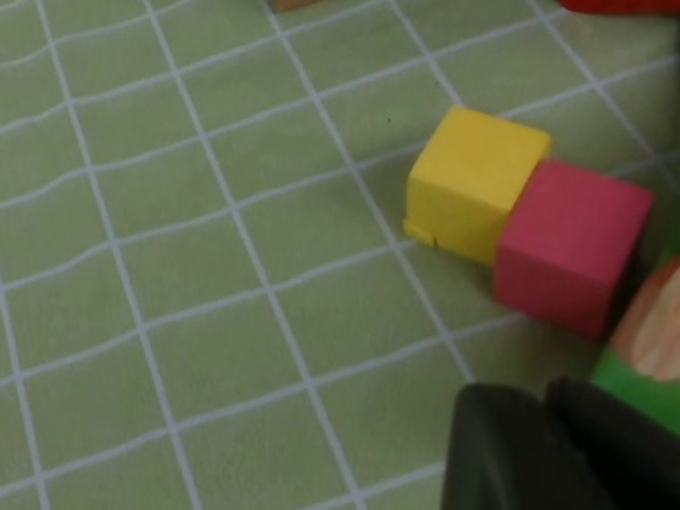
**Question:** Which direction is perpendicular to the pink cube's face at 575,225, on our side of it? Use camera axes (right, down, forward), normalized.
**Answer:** [-0.06, -0.53, -0.85]

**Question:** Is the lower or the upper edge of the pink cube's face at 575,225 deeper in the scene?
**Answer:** upper

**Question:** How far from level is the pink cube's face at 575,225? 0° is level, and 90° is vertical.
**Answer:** 2°

